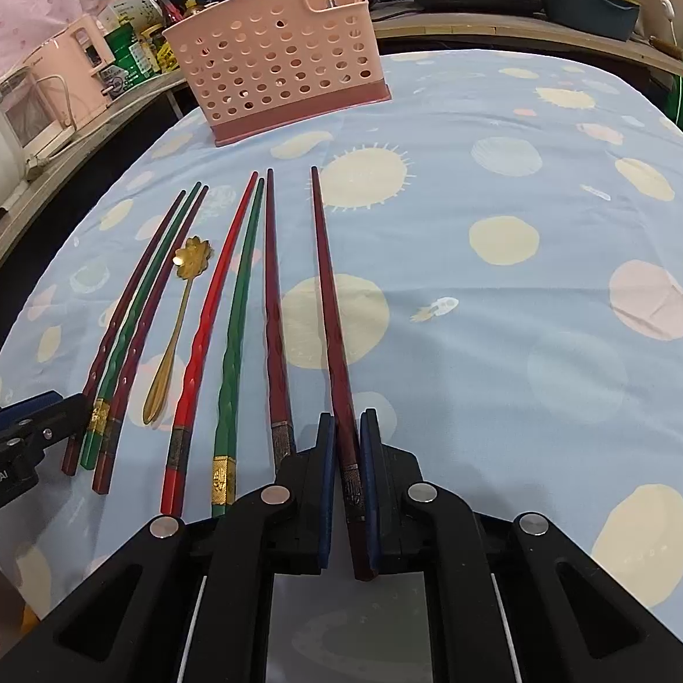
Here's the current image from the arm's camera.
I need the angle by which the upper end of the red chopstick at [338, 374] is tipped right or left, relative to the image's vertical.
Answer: 7° left.
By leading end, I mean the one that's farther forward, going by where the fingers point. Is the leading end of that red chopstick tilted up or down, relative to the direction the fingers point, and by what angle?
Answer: 40° up.
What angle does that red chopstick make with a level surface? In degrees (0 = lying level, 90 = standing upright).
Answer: 1°.
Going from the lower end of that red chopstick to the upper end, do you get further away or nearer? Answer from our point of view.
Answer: Further away.
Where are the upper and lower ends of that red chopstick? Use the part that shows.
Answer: [314, 166] and [365, 580]
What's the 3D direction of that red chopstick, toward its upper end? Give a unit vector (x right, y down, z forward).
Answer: (-0.11, -0.82, 0.57)
